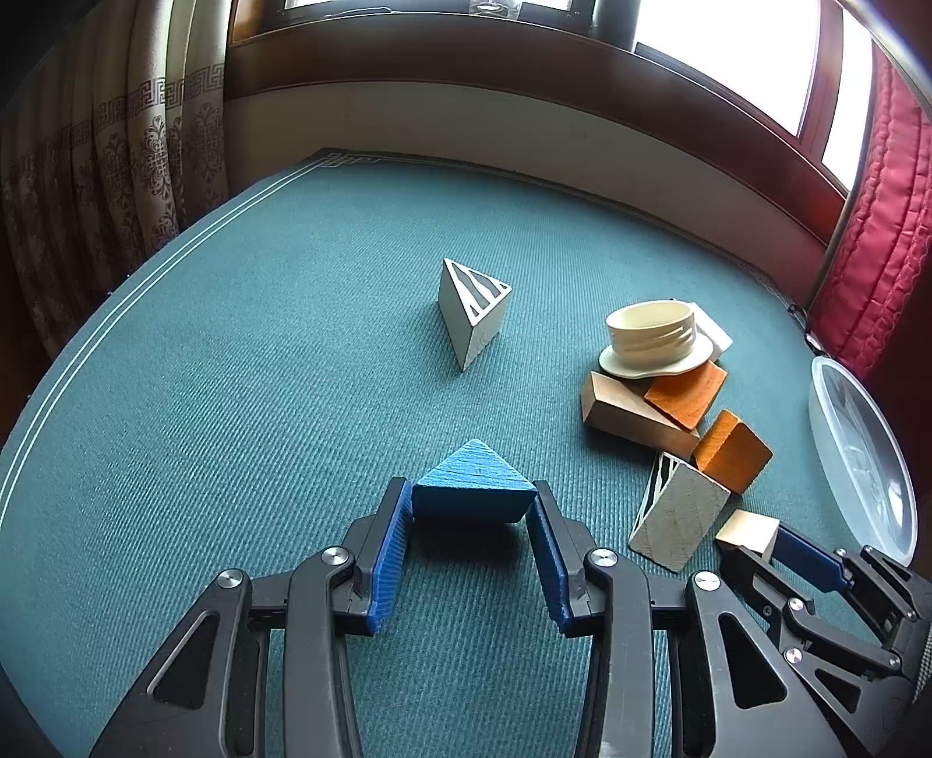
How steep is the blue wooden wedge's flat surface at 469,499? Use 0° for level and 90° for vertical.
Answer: 77°.
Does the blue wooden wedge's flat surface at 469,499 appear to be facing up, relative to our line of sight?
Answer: Nope.
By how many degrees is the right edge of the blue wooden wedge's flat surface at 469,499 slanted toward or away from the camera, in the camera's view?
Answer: 1° toward.
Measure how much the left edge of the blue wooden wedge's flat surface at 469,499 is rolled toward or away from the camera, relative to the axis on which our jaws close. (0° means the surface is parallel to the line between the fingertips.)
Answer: 2° away.
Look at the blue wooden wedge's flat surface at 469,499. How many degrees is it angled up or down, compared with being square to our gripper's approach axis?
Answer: 22° down.
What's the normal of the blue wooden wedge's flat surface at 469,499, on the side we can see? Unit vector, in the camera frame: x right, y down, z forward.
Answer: (-0.02, 0.58, -0.82)
